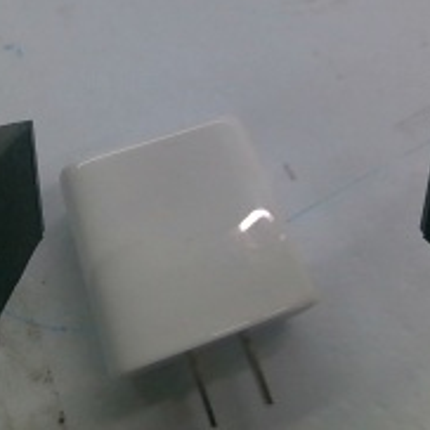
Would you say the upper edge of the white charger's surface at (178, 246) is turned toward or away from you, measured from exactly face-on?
Away

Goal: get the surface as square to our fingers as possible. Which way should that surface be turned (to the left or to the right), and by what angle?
Turn it left by 1°

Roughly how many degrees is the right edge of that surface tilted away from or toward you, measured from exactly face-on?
0°

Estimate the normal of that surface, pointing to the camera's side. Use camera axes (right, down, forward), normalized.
(0.06, -0.32, -0.94)

